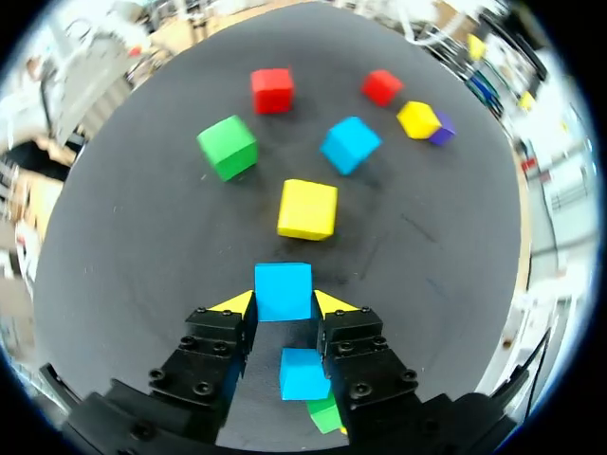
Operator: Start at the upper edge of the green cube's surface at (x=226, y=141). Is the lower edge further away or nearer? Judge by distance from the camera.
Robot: Nearer.
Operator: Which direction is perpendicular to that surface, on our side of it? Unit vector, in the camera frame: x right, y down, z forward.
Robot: (0.16, -0.17, -0.97)
